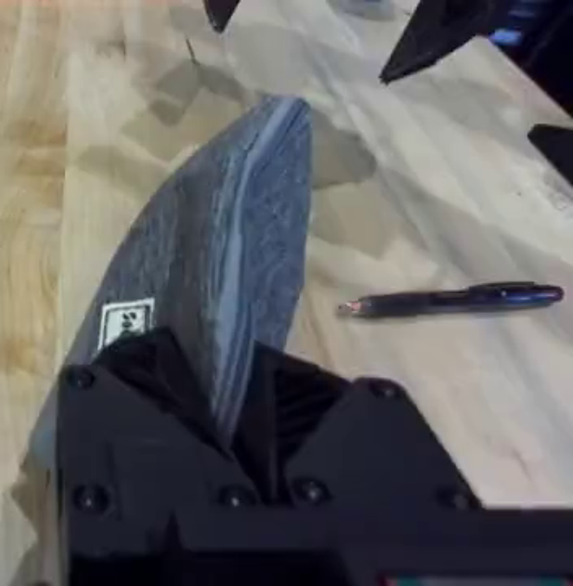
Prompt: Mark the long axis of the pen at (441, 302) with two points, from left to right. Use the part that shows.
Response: (339, 310) and (562, 292)

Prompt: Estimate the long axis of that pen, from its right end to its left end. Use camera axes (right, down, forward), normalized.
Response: (-0.82, 0.06, -0.57)

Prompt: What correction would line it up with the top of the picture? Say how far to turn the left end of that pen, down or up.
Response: Turn it 5° up.

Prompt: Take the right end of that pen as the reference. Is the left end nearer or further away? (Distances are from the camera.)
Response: Nearer.

